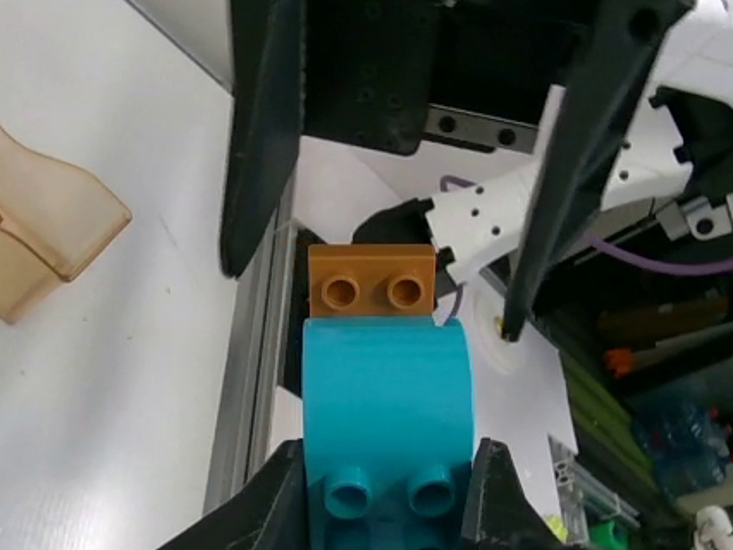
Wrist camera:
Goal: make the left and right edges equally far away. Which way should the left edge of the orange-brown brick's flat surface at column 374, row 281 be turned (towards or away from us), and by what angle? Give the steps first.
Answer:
Normal (right, down, forward): x=-0.07, y=0.04, z=-1.00
Result: turn it towards us by 3°
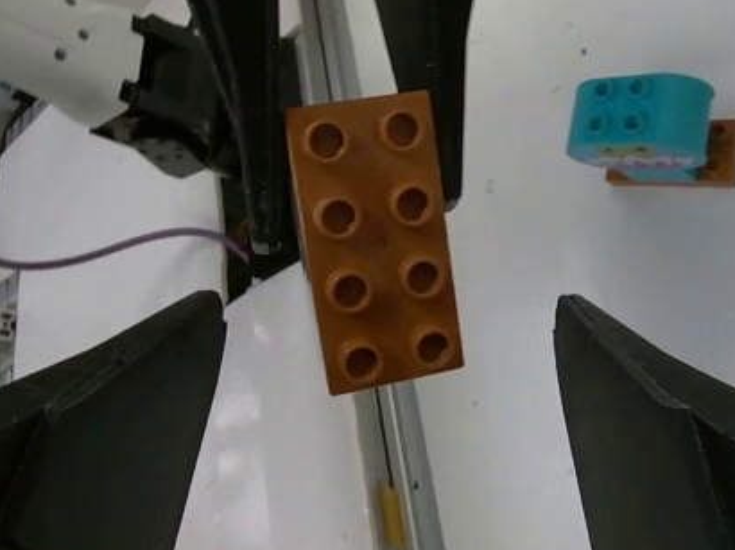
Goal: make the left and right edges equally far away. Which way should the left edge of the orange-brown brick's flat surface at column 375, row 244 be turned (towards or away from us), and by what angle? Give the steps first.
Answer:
Normal (right, down, forward): x=0.11, y=0.20, z=-0.97
Result: turn it away from us by 7°
